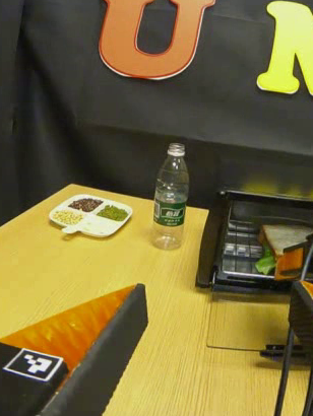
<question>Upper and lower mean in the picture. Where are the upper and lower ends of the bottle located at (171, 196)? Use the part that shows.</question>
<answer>(177, 143) and (165, 249)</answer>
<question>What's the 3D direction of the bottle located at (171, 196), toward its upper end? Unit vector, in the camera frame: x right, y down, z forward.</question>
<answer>x=0.09, y=-0.96, z=-0.28</answer>
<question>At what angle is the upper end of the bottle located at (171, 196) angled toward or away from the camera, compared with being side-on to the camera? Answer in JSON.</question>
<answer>{"direction": "toward", "degrees": 14}</answer>
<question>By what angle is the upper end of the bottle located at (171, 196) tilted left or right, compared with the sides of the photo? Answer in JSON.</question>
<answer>{"direction": "right", "degrees": 6}</answer>
